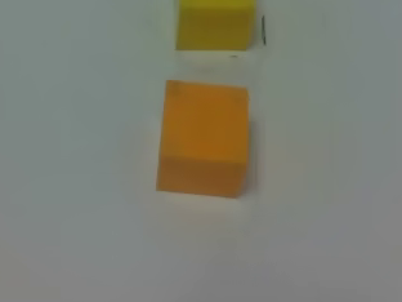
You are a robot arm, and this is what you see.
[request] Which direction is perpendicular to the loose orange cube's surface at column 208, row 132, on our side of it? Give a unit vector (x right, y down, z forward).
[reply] (0.08, -0.36, -0.93)
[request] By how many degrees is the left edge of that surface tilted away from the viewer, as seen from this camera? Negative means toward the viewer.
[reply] -5
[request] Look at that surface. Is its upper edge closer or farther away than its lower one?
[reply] farther away
